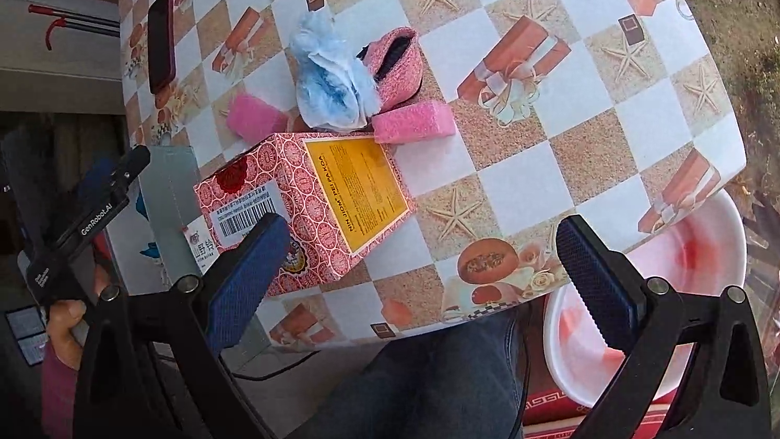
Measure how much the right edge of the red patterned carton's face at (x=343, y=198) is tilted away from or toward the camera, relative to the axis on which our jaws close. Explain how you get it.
Normal (right, down, forward): (0.85, -0.32, -0.42)
Line between the fingertips: (1.00, 0.02, -0.09)
Result: 62 degrees away from the camera.
